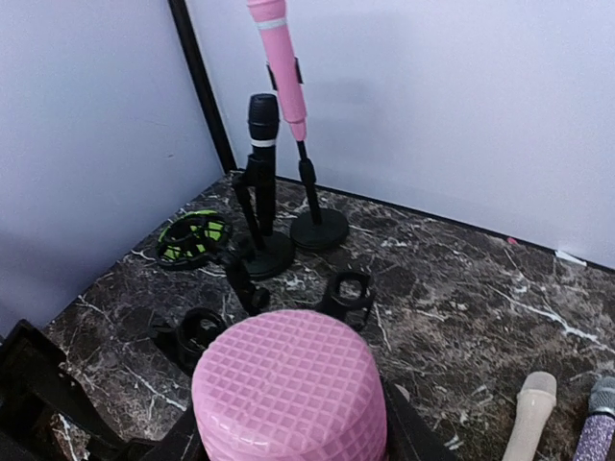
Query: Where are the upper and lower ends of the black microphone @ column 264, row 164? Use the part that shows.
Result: column 262, row 93 and column 267, row 235
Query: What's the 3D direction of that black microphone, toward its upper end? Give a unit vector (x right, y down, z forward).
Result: (0.03, -0.79, -0.61)
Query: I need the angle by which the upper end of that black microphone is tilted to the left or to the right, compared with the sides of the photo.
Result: 2° to the left
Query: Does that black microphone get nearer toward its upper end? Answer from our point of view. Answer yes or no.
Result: yes
